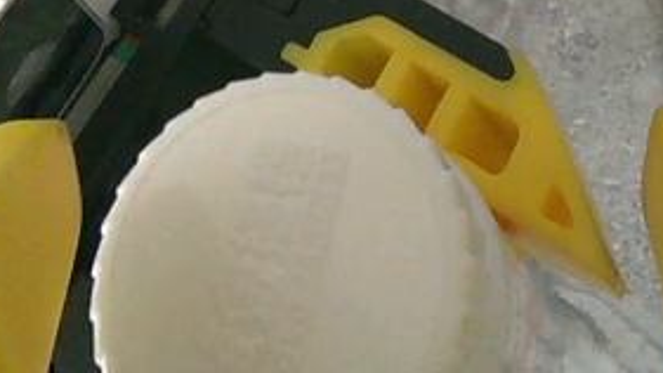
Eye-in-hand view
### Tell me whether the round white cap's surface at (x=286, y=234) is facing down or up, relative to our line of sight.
Up.

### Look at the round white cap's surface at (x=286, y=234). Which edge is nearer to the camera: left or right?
Right.

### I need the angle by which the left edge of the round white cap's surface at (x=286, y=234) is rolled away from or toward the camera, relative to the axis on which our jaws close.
Away by 5°.

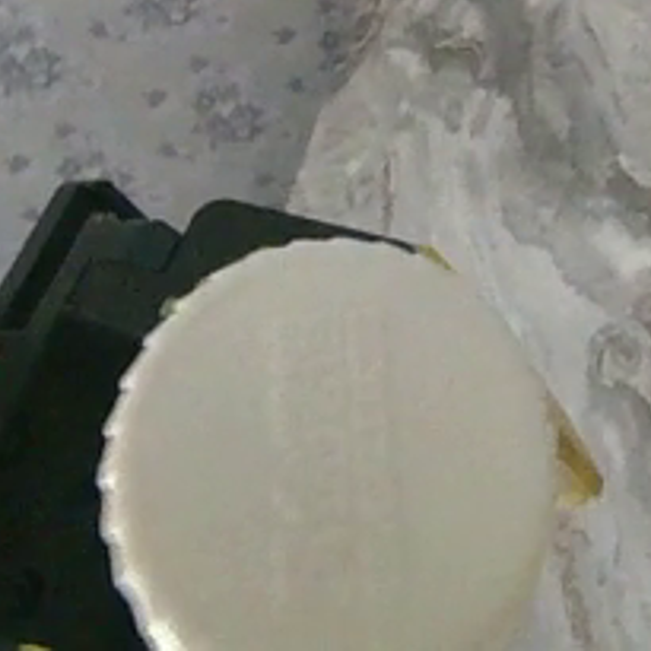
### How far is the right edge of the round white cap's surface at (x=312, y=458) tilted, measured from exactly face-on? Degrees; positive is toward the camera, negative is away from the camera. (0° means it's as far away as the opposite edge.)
3

